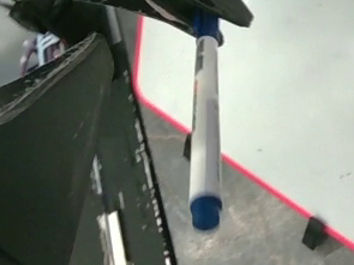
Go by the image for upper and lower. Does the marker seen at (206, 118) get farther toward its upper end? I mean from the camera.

Yes

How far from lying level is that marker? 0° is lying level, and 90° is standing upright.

26 degrees

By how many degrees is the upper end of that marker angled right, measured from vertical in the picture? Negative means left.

1

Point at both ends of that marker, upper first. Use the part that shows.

(208, 15) and (204, 230)

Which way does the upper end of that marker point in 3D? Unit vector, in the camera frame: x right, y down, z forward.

x=0.05, y=-0.67, z=0.74

